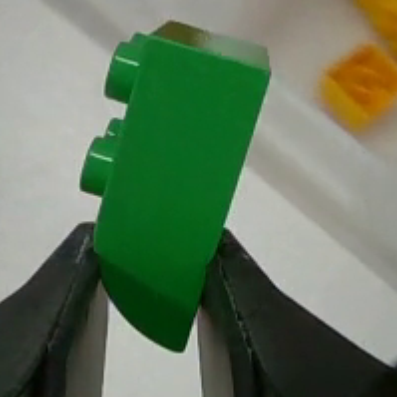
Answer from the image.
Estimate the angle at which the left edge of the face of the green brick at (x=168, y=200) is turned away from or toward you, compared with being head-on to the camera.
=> away from me by 6°
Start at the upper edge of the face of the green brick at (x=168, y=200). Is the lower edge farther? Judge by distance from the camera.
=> yes
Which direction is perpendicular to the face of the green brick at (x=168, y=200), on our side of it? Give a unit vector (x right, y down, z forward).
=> [-0.06, 0.35, -0.93]
